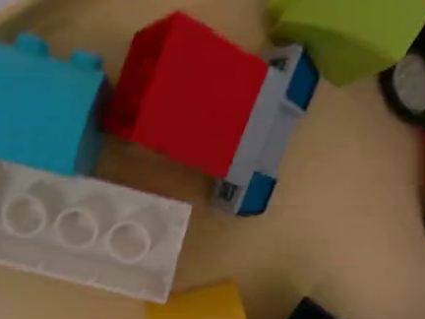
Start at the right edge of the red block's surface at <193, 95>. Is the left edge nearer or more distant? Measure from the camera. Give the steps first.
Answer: Normal (right, down, forward): x=0.39, y=0.12, z=-0.91
Result: Nearer.
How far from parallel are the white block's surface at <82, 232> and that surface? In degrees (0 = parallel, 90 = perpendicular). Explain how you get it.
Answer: Normal (right, down, forward): x=0.11, y=0.06, z=-0.99
Other normal: x=0.39, y=0.12, z=-0.91
Result: 17 degrees.
